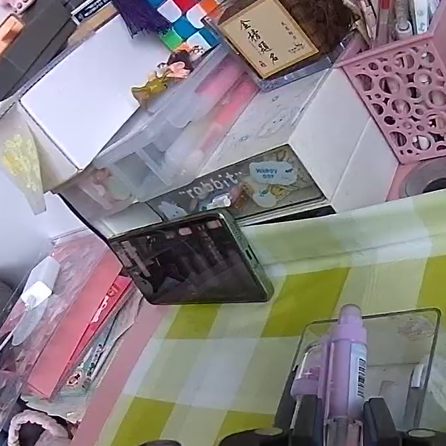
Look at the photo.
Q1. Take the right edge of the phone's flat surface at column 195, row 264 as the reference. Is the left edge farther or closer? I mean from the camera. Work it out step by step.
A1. Normal (right, down, forward): [-0.58, 0.54, -0.60]
Result: farther

